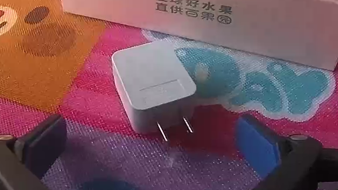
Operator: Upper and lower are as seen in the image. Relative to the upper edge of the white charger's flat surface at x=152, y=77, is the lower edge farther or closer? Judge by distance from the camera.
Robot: closer
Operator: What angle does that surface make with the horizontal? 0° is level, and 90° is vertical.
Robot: 1°
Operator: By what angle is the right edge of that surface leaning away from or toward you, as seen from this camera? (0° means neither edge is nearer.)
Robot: 0°
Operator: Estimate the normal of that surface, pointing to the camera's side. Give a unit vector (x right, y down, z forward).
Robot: (0.04, -0.64, -0.77)
